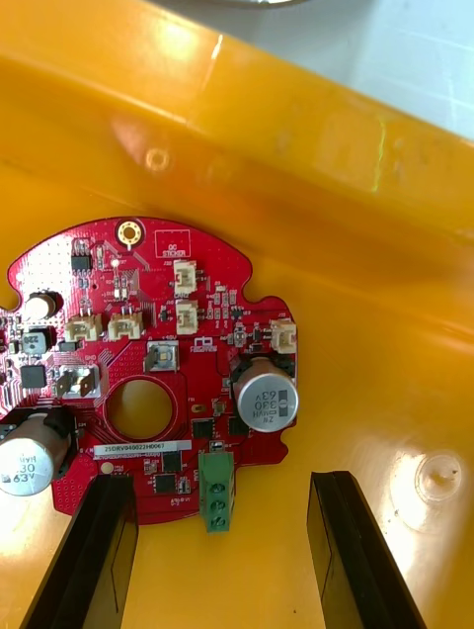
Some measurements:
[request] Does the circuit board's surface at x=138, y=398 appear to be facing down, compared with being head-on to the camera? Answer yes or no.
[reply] Yes
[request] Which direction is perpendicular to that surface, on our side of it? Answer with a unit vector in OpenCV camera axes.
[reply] (0.11, 0.19, -0.97)
